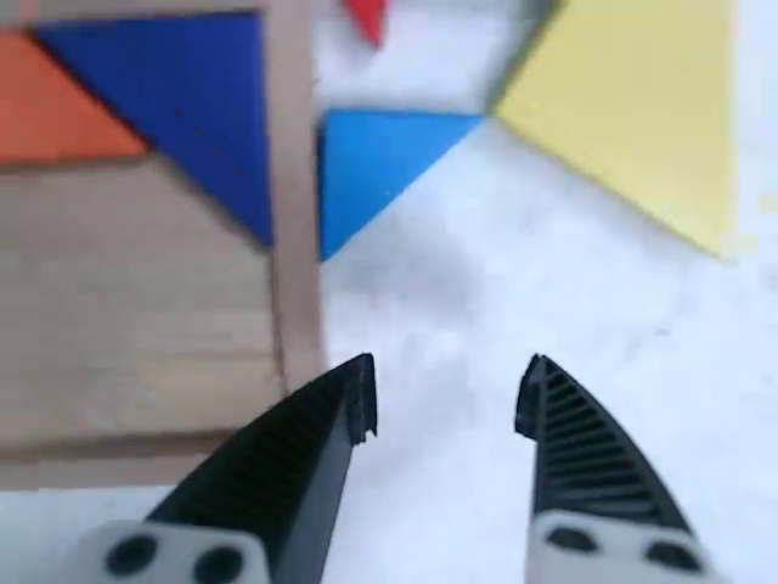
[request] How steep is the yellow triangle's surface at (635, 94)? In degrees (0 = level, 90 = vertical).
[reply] 4°
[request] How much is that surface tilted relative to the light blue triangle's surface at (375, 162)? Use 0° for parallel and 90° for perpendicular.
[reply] 2°
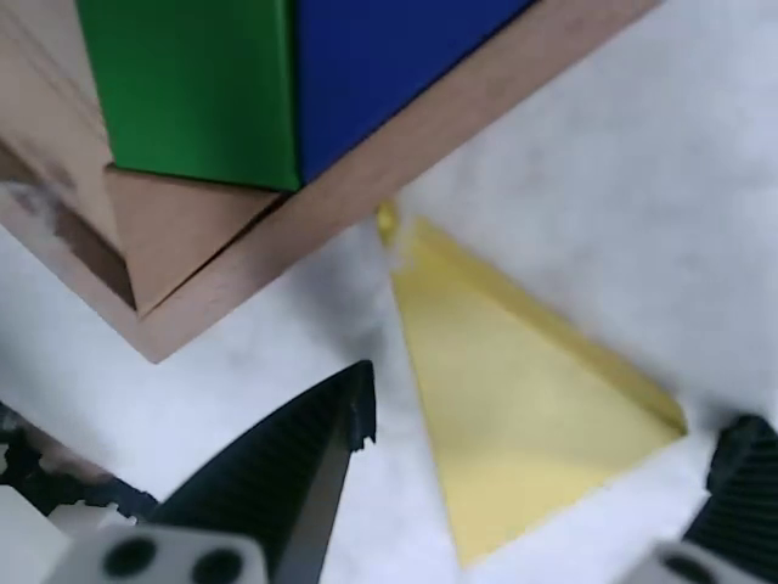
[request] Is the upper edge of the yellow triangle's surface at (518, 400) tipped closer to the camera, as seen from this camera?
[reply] Yes
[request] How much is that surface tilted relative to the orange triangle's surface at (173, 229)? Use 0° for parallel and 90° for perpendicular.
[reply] 1°
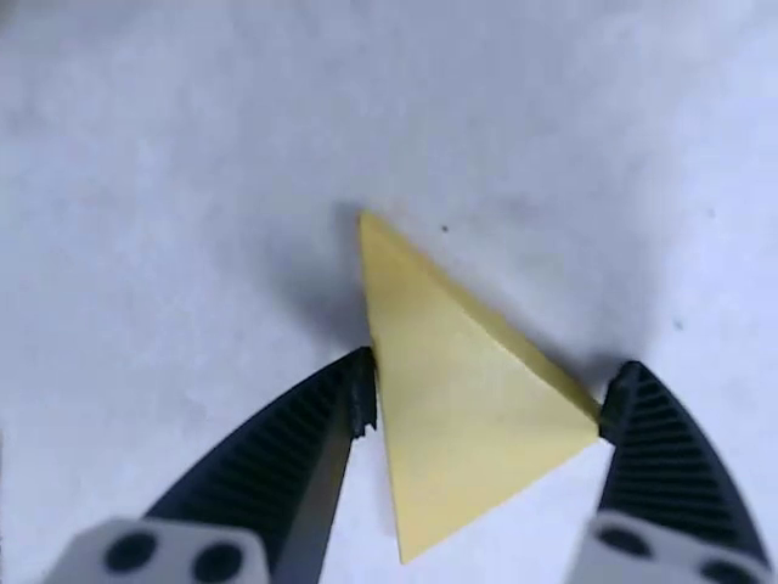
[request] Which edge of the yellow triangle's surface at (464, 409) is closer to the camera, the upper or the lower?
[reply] Upper
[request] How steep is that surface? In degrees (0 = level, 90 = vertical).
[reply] 4°
